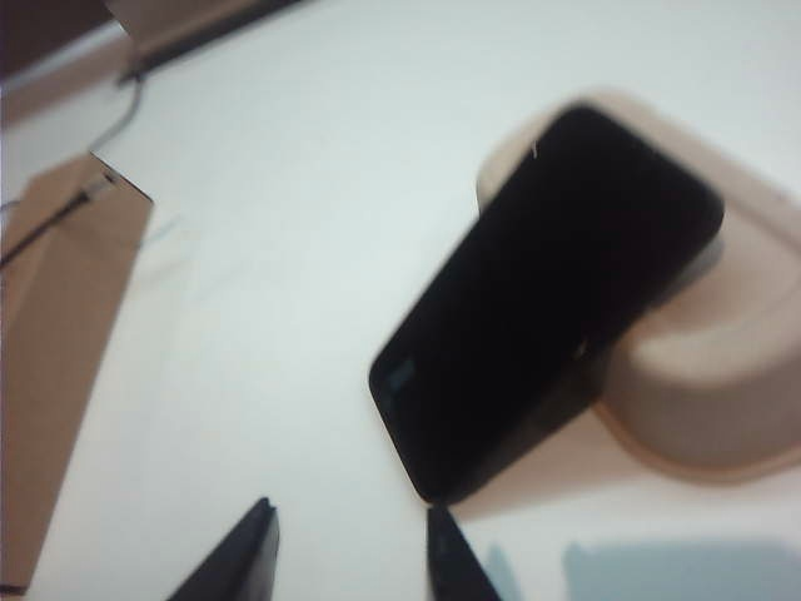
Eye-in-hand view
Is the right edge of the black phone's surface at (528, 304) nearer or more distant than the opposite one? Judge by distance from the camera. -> Nearer
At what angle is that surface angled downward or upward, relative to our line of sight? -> 7 deg up
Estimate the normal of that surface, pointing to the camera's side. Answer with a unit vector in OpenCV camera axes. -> (-0.74, -0.10, -0.67)
